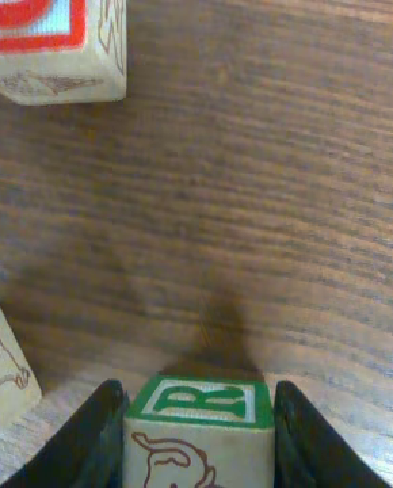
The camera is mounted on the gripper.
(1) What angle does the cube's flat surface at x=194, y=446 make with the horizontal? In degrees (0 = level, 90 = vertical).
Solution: 2°.
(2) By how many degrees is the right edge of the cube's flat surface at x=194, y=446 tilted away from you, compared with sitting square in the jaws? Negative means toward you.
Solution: -3
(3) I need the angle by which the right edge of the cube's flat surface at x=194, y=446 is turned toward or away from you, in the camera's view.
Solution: 4° toward.
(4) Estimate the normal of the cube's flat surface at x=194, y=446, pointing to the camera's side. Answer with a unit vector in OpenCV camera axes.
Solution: x=-0.06, y=-0.01, z=-1.00
